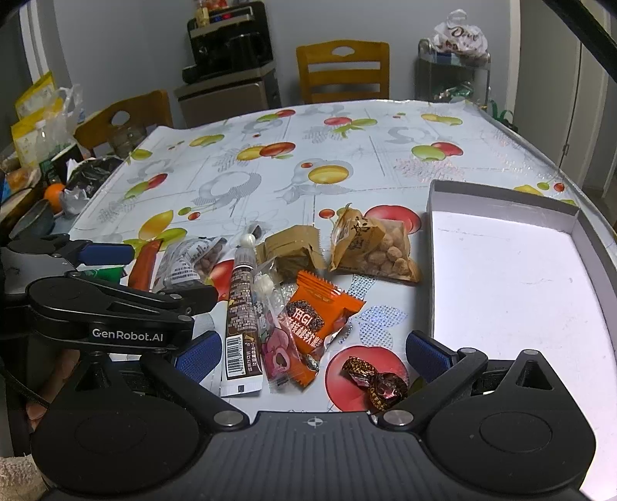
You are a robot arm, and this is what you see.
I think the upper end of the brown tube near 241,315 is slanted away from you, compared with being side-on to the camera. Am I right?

yes

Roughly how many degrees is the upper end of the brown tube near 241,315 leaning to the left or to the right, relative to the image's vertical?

right by 1°

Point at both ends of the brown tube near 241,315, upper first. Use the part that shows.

245,233 and 241,397

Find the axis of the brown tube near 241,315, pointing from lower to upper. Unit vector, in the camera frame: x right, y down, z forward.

(-0.10, -0.73, 0.67)

